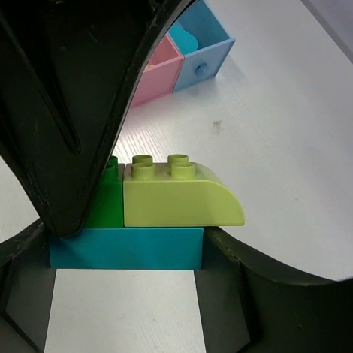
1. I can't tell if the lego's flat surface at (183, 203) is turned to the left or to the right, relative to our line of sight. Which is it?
to the right
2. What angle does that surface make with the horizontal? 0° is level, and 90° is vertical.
30°
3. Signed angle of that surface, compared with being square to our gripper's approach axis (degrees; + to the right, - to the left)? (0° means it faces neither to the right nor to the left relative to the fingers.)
0
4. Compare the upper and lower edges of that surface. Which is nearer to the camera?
the upper edge
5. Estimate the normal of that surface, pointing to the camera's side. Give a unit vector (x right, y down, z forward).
x=0.15, y=0.18, z=-0.97
